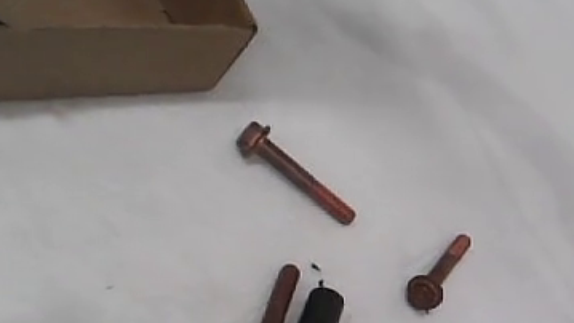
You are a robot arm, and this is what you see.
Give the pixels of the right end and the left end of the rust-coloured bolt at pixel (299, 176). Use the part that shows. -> (353, 220) and (243, 130)
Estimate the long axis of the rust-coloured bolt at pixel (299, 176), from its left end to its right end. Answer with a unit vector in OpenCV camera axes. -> (0.76, 0.63, 0.14)
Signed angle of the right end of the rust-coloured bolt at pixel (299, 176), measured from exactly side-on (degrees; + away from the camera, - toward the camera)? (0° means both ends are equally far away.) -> 10
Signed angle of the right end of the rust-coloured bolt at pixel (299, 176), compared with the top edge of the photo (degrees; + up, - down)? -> -39
